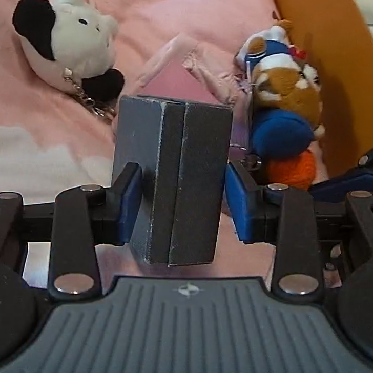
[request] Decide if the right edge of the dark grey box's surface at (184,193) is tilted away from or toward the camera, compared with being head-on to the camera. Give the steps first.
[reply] Normal (right, down, forward): (0.26, 0.18, -0.95)
Result: Away from the camera.
